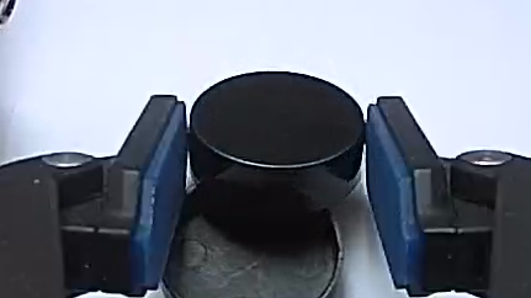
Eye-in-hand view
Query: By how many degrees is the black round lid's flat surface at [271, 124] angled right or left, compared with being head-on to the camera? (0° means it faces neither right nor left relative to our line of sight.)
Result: 3° right
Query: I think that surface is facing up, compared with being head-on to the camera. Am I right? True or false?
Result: True
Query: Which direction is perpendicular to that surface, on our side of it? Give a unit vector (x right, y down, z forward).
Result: (0.03, -0.64, -0.77)
